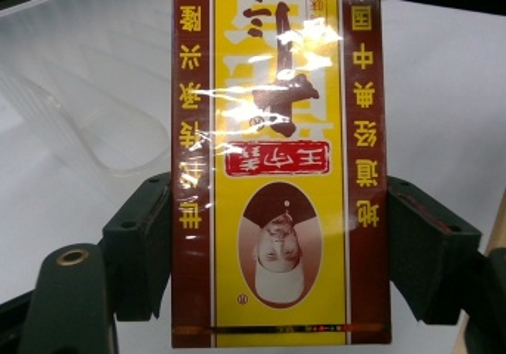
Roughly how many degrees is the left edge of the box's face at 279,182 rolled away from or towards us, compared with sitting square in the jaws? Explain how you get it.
Normal (right, down, forward): [0.05, -0.02, -1.00]
Line between the fingertips: [1.00, 0.01, 0.03]
Result: 1° towards us
